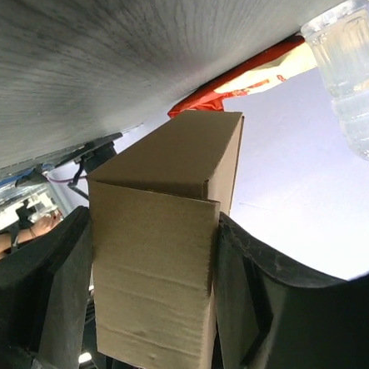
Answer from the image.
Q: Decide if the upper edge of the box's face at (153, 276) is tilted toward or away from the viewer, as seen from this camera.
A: Toward.
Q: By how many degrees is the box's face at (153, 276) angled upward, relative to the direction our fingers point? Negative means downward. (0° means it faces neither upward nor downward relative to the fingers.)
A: 31
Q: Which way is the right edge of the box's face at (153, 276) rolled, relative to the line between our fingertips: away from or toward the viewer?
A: Toward.
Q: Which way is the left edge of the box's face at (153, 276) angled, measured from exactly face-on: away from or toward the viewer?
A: Away.
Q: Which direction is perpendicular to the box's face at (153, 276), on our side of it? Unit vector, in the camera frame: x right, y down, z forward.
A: (-0.23, 0.35, -0.91)
